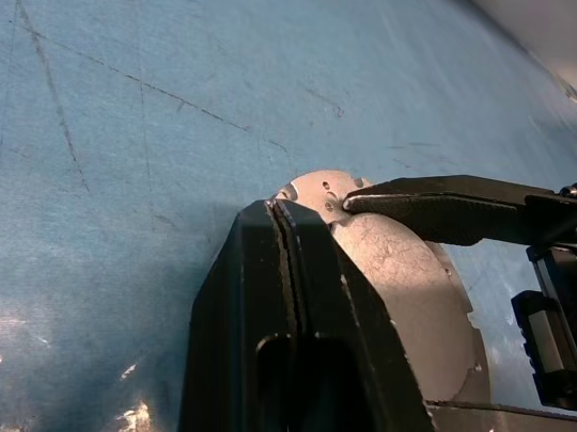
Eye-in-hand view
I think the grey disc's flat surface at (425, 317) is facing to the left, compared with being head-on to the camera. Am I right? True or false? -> False
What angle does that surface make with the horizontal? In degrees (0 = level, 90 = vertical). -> 9°
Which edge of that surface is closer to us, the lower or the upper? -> Lower
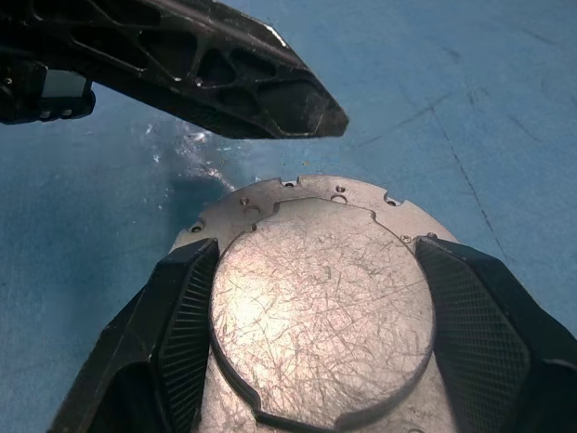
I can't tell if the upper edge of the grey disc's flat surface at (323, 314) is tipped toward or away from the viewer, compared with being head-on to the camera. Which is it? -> Away
